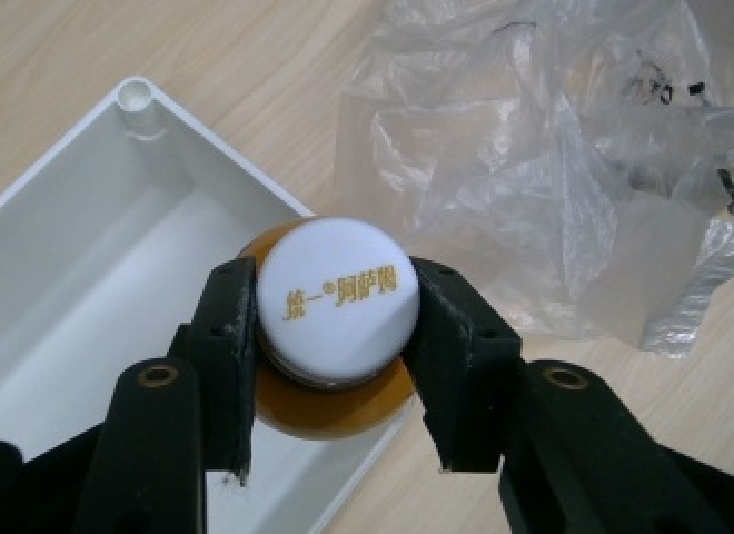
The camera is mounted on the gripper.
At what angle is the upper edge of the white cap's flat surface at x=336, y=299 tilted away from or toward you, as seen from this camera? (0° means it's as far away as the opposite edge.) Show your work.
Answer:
Normal (right, down, forward): [0.15, -0.22, -0.96]
Result: 9° away from me
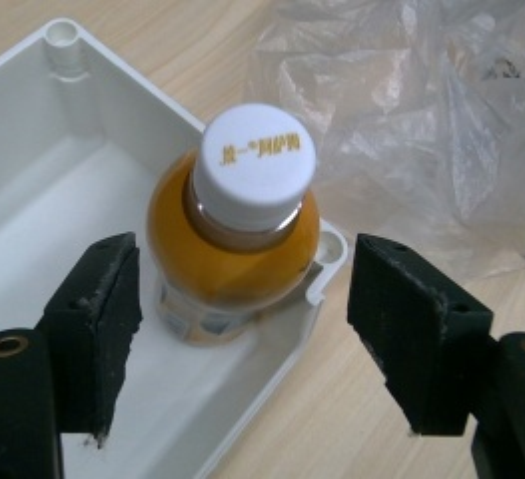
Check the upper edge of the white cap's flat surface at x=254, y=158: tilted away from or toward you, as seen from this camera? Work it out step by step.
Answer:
Normal (right, down, forward): [0.20, -0.29, -0.93]
Result: away from me
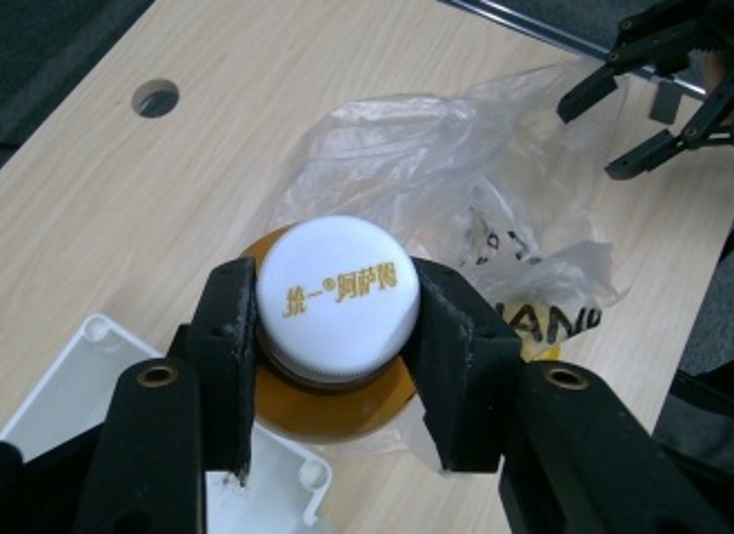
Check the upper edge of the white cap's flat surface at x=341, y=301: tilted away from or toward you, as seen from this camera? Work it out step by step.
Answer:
Normal (right, down, forward): [0.12, -0.32, -0.94]
Result: away from me
